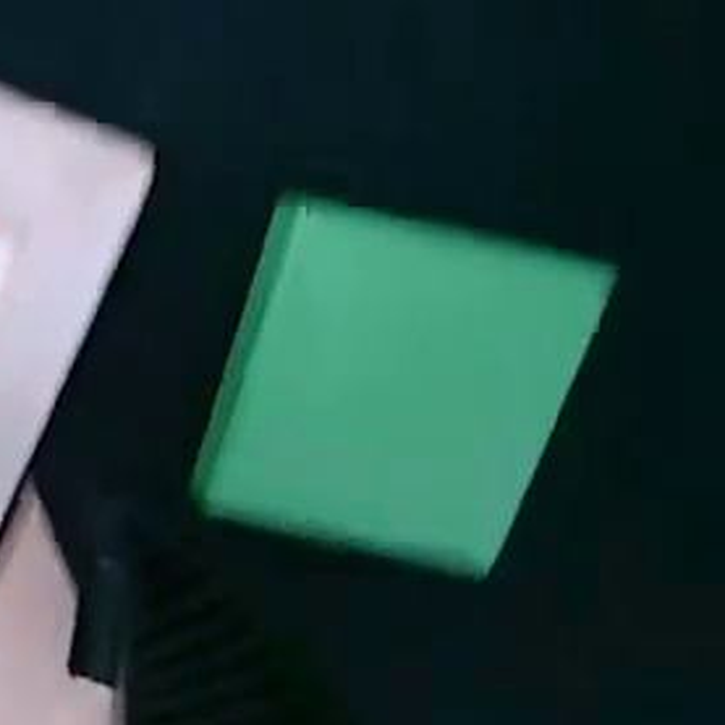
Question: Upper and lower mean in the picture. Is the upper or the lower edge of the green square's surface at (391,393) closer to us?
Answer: Upper.

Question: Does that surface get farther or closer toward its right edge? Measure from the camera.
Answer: Farther.

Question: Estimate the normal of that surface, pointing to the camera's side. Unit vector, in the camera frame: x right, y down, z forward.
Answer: (0.33, 0.27, -0.90)

